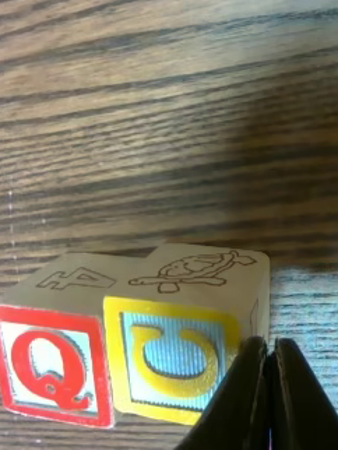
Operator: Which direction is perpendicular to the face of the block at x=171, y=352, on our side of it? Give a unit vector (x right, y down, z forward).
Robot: [-0.40, 0.28, -0.87]
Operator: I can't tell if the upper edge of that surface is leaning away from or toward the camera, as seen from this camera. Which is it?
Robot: toward
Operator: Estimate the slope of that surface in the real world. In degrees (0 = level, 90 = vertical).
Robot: 3°
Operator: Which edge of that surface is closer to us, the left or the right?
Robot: right
